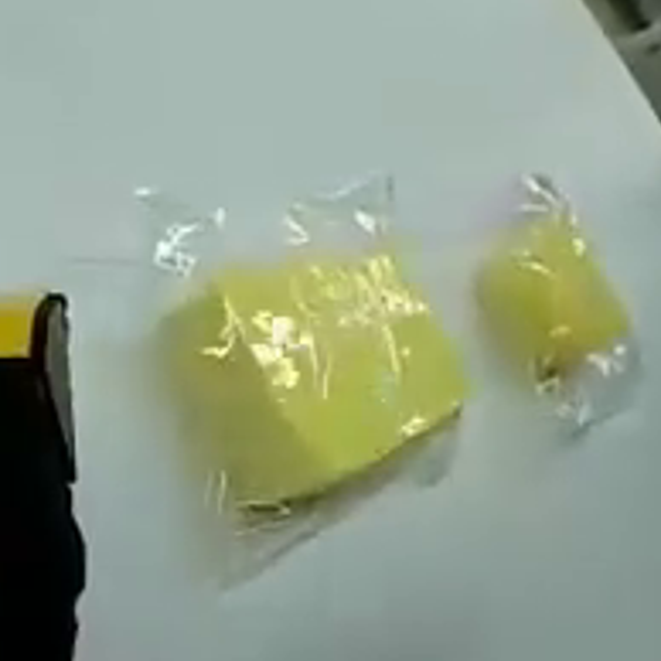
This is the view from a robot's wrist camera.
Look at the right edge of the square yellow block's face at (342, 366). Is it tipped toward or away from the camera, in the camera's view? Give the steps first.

Normal (right, down, forward): [0.62, -0.36, -0.70]
Result: away

